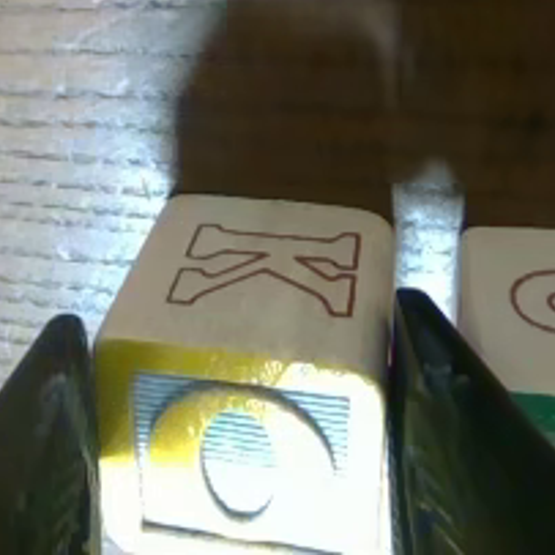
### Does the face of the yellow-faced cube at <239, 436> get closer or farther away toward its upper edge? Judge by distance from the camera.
closer

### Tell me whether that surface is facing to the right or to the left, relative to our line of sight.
left

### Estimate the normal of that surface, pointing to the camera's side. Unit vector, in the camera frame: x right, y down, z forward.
(-0.11, 0.43, -0.90)

